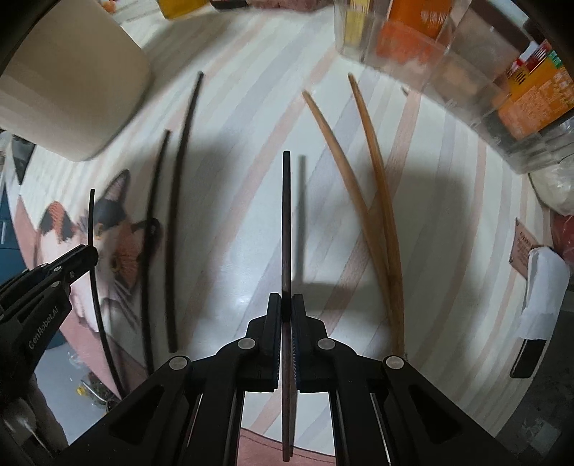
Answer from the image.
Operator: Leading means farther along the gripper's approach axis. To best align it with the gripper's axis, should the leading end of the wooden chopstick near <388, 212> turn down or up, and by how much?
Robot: Turn it down by 71°.
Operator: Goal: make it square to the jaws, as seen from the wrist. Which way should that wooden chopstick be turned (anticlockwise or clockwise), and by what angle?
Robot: Turn it clockwise by 6°.
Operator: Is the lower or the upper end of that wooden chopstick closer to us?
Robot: Lower.
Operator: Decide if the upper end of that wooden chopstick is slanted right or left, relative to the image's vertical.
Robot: Left.
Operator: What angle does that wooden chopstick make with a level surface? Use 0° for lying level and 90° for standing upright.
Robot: 1°.
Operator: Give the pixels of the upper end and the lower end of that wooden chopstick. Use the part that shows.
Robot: <348, 73> and <396, 356>
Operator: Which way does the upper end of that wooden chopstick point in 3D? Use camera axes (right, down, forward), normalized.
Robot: (-0.10, -0.99, 0.12)
